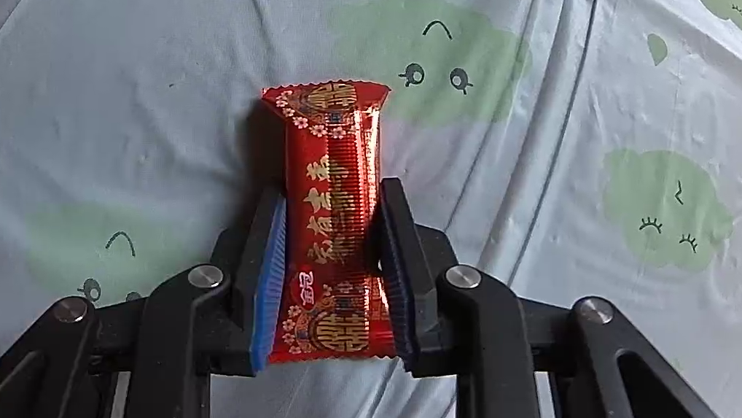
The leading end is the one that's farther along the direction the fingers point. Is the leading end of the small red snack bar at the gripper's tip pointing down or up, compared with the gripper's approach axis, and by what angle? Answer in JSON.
{"direction": "up", "degrees": 57}
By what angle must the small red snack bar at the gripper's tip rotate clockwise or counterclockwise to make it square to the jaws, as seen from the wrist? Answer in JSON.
{"turn": "clockwise", "degrees": 1}
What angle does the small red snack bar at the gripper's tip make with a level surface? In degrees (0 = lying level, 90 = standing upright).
4 degrees
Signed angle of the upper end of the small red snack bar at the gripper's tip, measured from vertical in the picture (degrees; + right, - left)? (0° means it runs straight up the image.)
-1
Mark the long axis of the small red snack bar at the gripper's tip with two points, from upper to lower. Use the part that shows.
328,81 and 333,362
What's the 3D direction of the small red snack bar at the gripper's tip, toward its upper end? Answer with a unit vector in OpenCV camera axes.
[-0.03, -1.00, 0.01]
